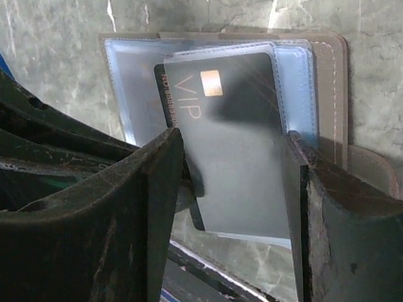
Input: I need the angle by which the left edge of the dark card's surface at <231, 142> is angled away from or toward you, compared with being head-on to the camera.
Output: 31 degrees away
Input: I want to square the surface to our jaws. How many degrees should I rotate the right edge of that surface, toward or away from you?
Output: turn it 25 degrees away from me
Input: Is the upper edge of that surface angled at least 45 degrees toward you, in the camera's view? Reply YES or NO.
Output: NO
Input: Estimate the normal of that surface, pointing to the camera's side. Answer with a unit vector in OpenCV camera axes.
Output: [-0.52, 0.47, -0.71]
